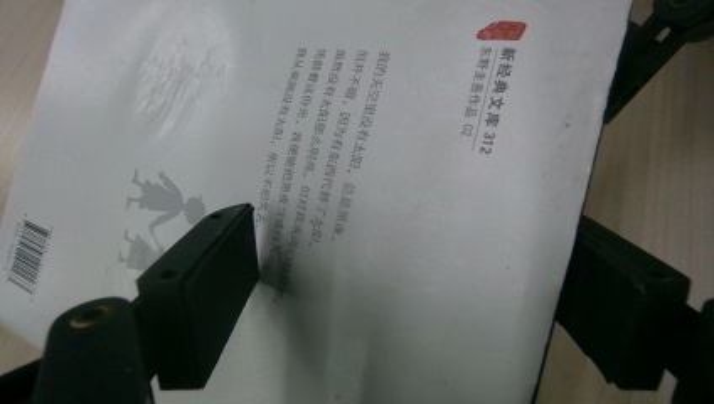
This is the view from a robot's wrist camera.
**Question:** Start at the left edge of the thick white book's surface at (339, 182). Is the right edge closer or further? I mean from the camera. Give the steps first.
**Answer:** Normal (right, down, forward): (-0.39, -0.15, -0.91)
Result: closer

